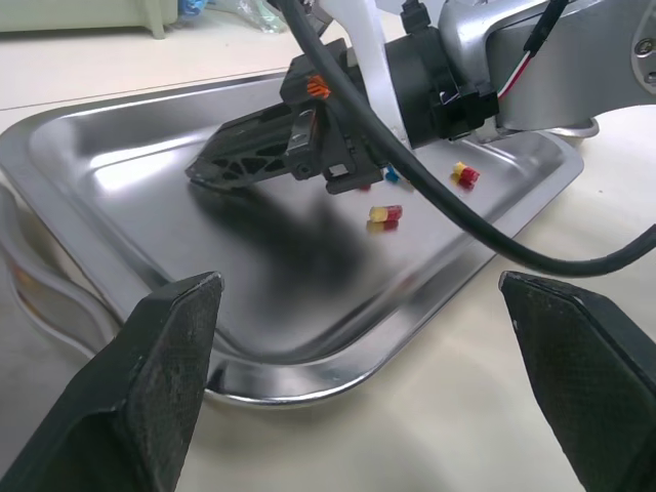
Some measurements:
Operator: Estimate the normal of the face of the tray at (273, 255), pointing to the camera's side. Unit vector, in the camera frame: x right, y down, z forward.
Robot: [0.16, -0.77, -0.62]
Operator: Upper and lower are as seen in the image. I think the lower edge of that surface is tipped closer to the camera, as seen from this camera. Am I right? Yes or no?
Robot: Yes
